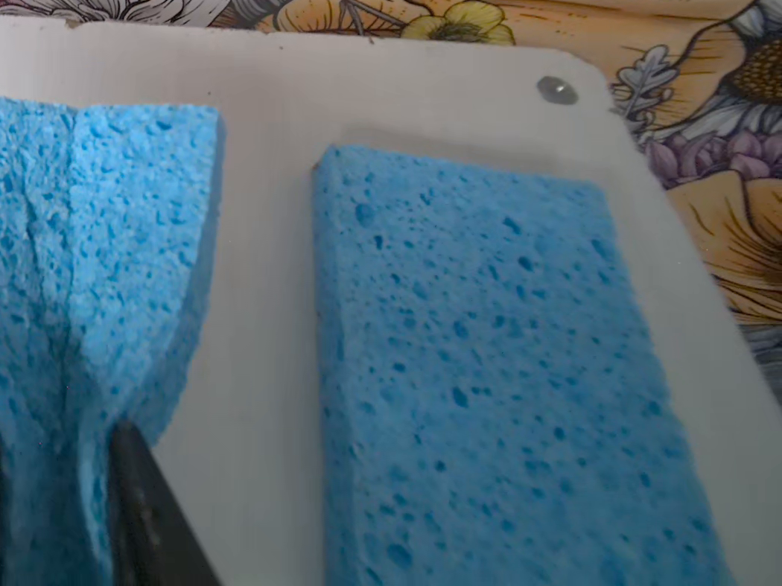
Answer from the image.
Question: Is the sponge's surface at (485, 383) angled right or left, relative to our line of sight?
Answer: Right.

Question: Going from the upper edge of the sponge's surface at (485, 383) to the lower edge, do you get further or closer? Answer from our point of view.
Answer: Closer.

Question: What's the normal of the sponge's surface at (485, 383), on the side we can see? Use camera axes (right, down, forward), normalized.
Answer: (0.47, -0.33, -0.82)

